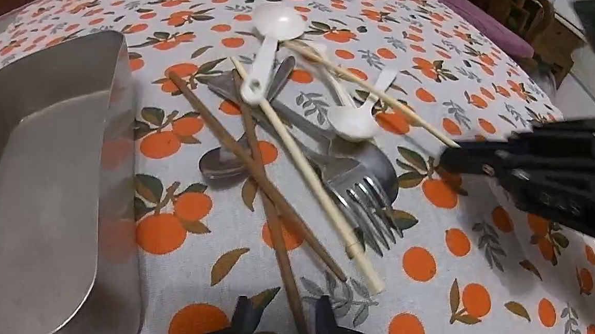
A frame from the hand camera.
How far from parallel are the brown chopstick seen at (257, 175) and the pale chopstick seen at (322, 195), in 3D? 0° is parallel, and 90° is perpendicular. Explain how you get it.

Ends: upper (169, 71); lower (345, 281)
Axis, lower to upper (right, down, forward): x=-0.60, y=-0.65, z=0.46
Other ends: upper (261, 100); lower (380, 292)
Other axis, lower to upper: x=-0.46, y=-0.74, z=0.49
Result: 10°

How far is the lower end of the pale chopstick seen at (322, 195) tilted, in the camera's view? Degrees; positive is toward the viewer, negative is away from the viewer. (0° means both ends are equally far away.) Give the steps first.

Ends: lower (380, 292); upper (261, 100)
Axis, upper to lower (right, down, forward): x=0.46, y=0.74, z=-0.49
Result: 26

